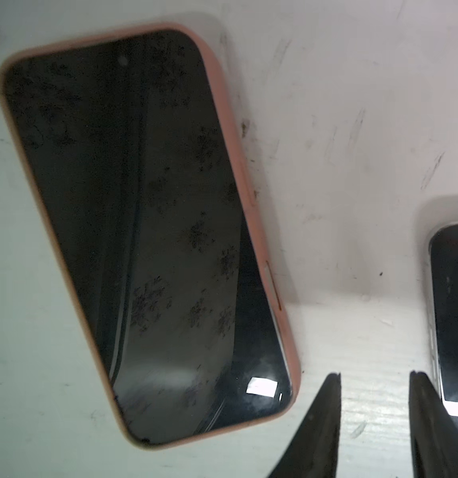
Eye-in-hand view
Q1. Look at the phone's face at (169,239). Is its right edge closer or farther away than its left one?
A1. closer

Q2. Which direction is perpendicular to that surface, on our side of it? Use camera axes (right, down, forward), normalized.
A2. x=-0.41, y=0.13, z=-0.90

